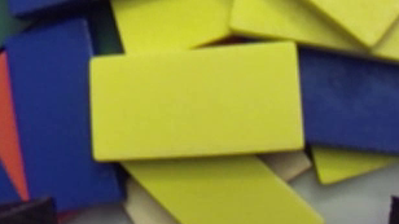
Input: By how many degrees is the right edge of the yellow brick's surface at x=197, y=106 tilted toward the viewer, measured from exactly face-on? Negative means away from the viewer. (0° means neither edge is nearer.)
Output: 10
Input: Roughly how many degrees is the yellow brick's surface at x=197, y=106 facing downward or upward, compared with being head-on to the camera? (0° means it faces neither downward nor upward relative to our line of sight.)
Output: 6 degrees upward
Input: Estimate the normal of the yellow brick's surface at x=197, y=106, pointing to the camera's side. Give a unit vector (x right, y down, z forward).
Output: [-0.17, -0.10, -0.98]
